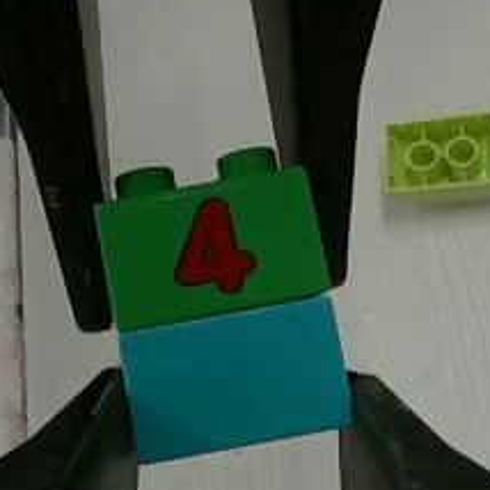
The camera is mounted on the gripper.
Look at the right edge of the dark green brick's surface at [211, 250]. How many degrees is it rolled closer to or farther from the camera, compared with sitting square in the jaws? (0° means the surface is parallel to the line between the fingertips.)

3 degrees farther

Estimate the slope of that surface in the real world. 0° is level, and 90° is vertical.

25 degrees

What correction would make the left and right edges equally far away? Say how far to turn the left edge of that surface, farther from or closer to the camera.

0 degrees

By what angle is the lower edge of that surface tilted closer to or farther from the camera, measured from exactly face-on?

7 degrees closer

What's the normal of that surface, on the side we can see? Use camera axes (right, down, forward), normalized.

[0.04, -0.14, -0.99]

